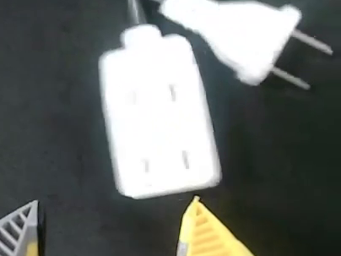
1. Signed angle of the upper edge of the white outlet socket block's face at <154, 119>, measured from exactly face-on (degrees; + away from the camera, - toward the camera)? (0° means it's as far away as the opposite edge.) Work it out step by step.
Normal (right, down, forward): (0.01, -0.11, -0.99)
Result: 8
